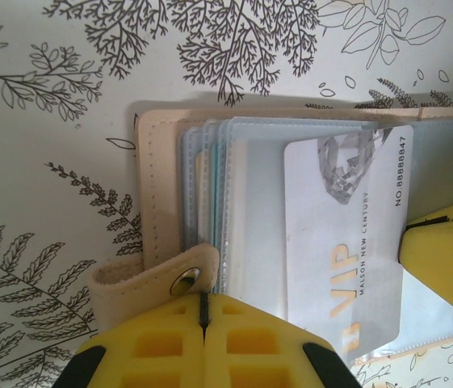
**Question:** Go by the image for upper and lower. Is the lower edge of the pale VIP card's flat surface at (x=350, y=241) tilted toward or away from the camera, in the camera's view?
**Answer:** away from the camera

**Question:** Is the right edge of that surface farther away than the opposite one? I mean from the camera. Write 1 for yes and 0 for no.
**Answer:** 1

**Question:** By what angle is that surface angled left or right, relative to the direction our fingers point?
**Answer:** 24 degrees right

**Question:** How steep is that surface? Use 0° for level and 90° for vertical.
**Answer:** 3 degrees

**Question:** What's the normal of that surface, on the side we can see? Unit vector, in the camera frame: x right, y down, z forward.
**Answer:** (0.47, 0.19, -0.86)

